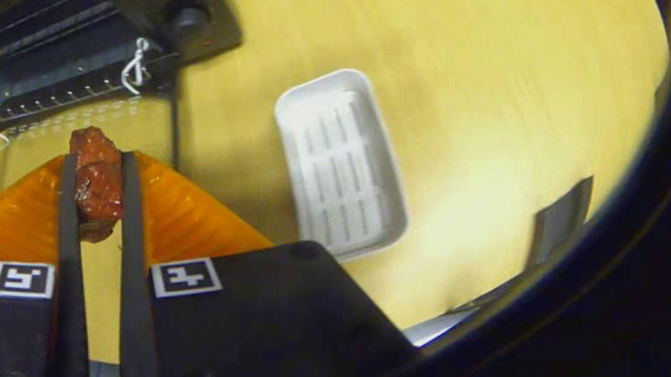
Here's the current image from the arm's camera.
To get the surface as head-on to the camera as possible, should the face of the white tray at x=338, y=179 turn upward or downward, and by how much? Turn it down by 6°.
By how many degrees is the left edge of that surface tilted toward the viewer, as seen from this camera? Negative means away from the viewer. -7
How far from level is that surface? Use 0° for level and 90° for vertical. 1°.
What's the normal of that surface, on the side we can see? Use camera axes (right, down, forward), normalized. x=-0.13, y=-0.09, z=-0.99
